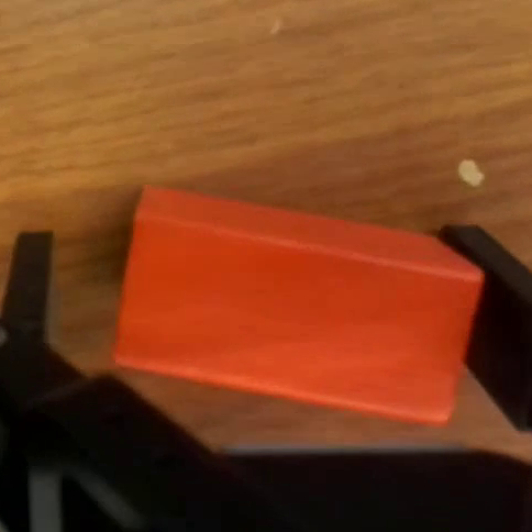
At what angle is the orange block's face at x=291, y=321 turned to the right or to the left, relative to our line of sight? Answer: 3° right
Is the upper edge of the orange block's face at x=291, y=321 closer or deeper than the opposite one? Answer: closer
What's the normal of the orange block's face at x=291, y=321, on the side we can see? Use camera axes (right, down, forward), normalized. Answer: x=0.03, y=0.29, z=-0.96
